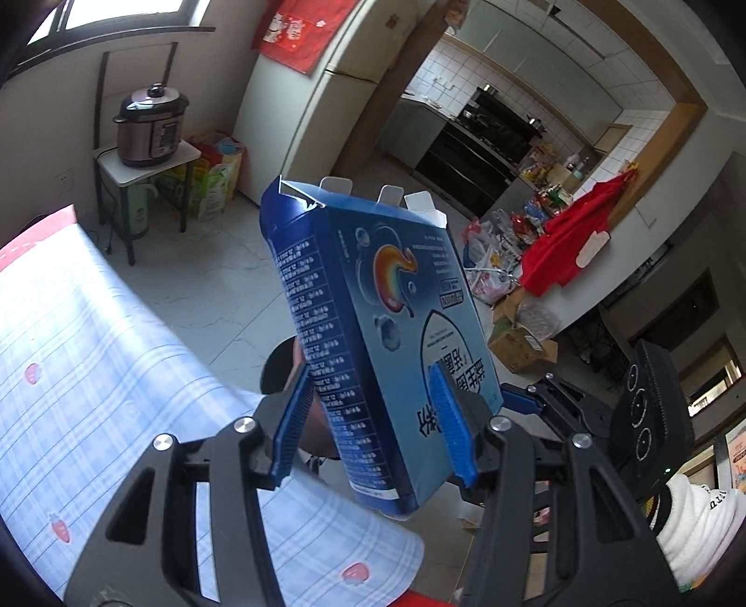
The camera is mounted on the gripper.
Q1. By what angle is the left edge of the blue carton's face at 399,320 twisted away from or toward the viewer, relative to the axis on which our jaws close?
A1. toward by 43 deg

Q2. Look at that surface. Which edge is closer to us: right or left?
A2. left

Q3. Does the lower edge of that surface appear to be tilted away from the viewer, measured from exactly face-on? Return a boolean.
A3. false

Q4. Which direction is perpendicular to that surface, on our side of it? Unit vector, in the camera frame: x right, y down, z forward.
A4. x=0.69, y=-0.26, z=-0.67

